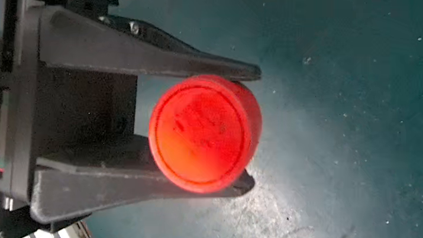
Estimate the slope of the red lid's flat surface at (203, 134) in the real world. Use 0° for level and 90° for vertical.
19°
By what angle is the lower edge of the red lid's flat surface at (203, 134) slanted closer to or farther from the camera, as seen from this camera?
2° closer
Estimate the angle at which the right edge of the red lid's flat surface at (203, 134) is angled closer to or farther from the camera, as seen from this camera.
9° closer
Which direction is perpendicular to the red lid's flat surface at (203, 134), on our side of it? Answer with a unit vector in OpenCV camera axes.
x=-0.13, y=-0.07, z=-0.99
